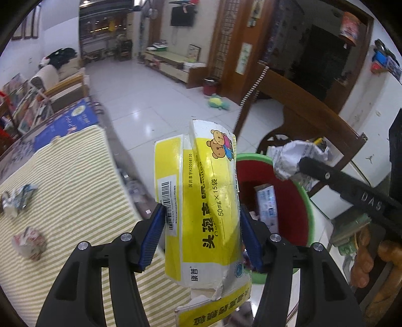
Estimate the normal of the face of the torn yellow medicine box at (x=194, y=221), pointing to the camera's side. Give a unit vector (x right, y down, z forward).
x=-0.30, y=-0.29, z=-0.91
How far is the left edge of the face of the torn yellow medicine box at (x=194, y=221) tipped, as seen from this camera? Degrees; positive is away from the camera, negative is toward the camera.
20
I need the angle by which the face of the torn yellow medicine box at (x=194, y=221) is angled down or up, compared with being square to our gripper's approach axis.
Up by 31°
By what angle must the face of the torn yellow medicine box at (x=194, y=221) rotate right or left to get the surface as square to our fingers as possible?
Turn it right by 21°
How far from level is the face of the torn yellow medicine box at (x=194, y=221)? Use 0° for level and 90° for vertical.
33°
